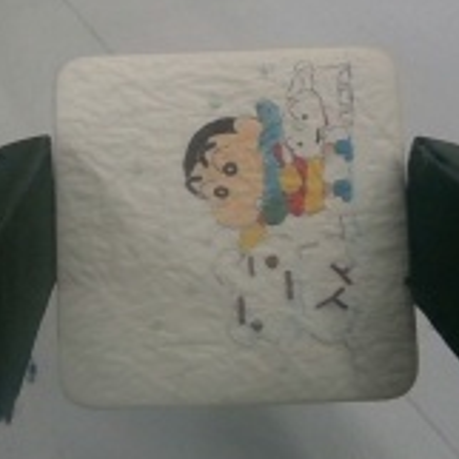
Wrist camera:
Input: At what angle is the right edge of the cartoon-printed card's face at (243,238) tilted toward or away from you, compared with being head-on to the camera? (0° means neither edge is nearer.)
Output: Away by 2°.
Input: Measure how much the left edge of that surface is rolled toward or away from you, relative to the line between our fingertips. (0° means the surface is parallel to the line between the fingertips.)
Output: Away by 4°.
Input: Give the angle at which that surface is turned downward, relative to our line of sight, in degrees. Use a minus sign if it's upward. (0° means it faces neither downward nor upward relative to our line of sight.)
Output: 1
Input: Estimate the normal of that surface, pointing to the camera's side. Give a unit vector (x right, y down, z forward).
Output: (0.01, 0.01, -1.00)
